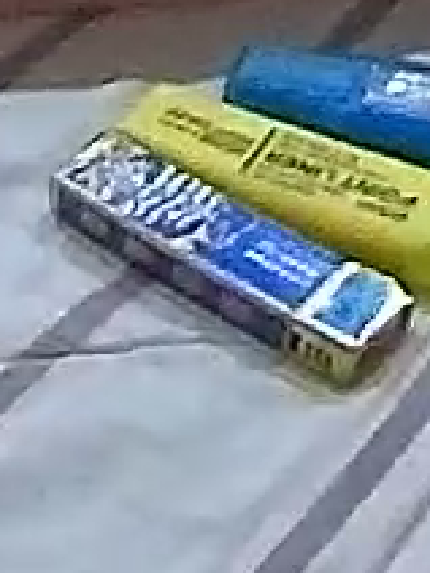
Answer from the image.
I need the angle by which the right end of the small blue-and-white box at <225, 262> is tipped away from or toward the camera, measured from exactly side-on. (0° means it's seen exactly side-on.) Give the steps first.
Ends: right <391, 351>; left <63, 164>
Axis, left to right (right, down, forward): (0.78, 0.53, -0.32)
Result: 19° toward
